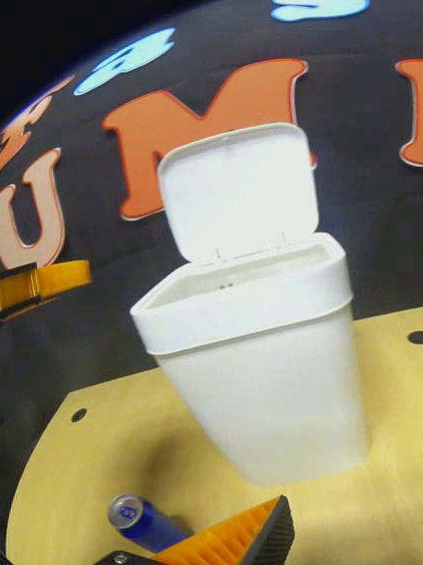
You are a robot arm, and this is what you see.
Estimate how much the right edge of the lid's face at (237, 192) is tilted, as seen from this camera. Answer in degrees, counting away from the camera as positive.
-6
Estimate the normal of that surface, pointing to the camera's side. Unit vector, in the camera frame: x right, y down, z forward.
[-0.16, 0.32, -0.93]
